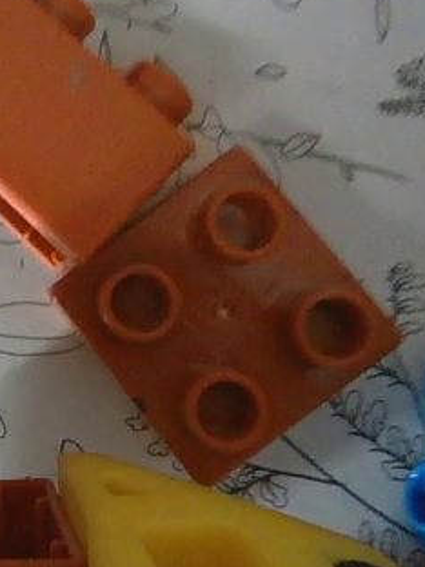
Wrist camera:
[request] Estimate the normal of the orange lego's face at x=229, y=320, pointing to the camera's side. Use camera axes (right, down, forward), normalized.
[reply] [0.25, -0.07, -0.97]
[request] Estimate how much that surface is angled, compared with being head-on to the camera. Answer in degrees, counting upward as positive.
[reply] 1
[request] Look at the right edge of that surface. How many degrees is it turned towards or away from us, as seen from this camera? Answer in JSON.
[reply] {"direction": "away", "degrees": 16}
